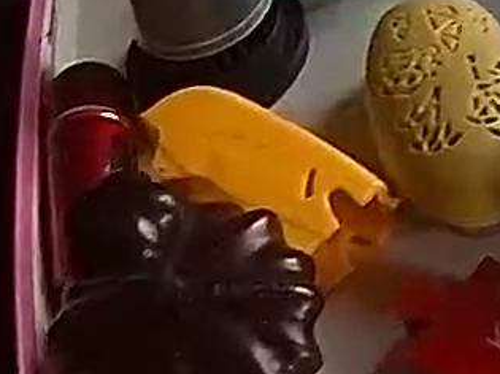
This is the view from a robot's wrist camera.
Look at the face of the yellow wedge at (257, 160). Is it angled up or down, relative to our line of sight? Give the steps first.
Normal (right, down, forward): (-0.20, -0.54, -0.82)
Result: Up.
